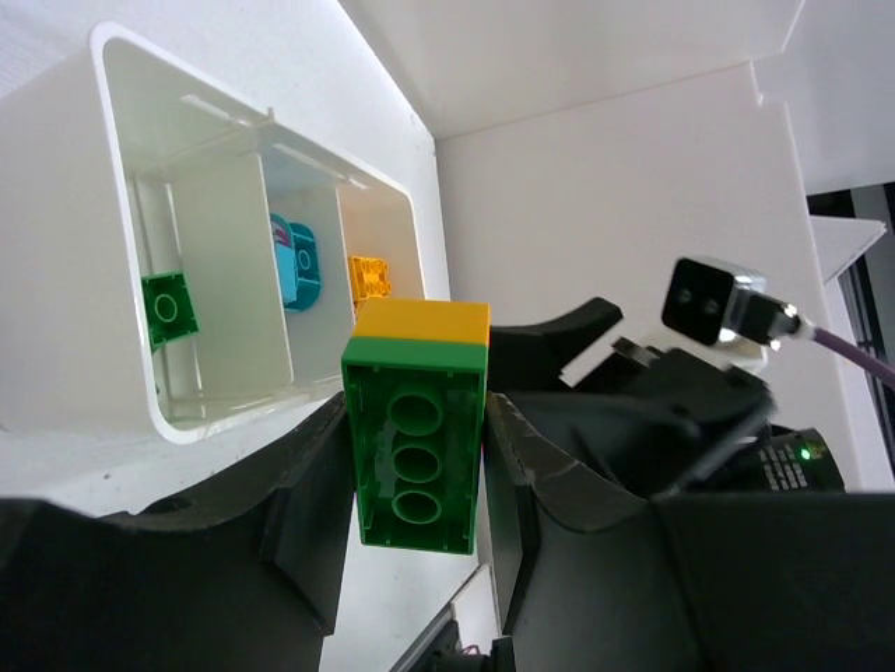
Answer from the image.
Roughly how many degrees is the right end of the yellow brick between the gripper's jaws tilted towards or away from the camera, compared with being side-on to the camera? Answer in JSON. {"direction": "towards", "degrees": 5}
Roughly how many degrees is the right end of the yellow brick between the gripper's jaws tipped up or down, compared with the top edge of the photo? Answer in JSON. {"direction": "down", "degrees": 3}
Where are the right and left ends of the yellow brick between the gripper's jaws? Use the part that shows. (489, 323) and (353, 317)
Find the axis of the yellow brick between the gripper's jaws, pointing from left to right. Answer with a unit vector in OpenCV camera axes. (1.00, 0.05, -0.04)
